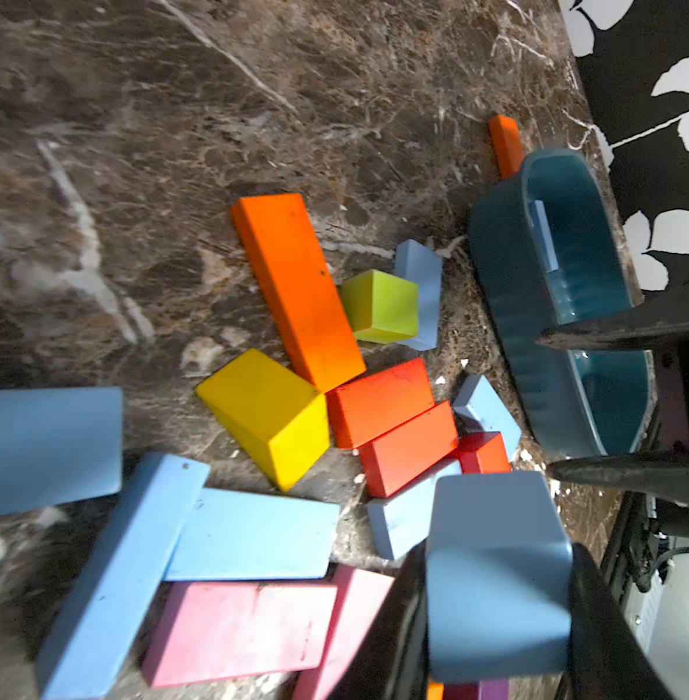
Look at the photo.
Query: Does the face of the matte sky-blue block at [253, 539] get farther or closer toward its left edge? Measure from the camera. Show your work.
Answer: Normal (right, down, forward): x=0.51, y=-0.12, z=-0.85
Result: closer
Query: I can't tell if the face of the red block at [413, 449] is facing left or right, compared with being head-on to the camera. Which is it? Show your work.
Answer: Normal (right, down, forward): x=0.52, y=-0.14, z=-0.84
Result: right
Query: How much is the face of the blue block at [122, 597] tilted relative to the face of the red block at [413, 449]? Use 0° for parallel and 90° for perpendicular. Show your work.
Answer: Normal (right, down, forward): x=0.56, y=-0.13, z=-0.82
Other normal: x=0.52, y=-0.14, z=-0.84
Result: 3 degrees
